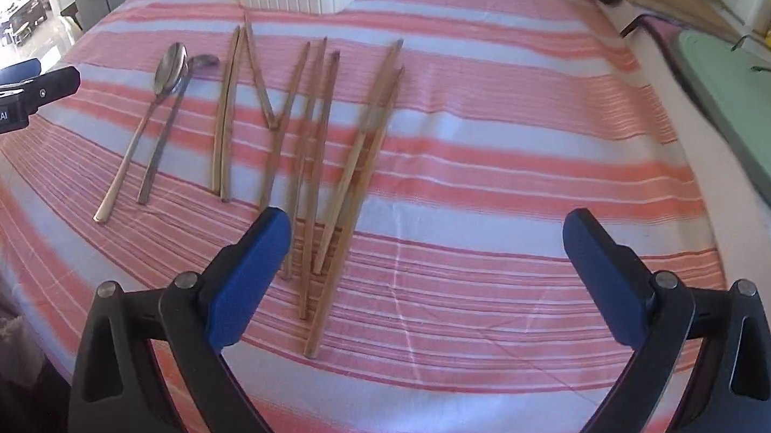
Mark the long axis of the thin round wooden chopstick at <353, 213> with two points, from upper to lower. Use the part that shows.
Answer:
<403, 68> and <309, 358>
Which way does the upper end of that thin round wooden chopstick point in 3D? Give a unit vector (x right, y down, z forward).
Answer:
[0.22, -0.85, 0.49]
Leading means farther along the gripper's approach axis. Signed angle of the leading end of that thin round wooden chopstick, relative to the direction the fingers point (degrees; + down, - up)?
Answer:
-26
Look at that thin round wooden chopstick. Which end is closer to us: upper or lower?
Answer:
Lower
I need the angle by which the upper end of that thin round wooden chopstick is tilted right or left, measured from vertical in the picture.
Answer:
Right by 18 degrees
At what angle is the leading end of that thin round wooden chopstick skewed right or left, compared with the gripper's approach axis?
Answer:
Right by 9 degrees
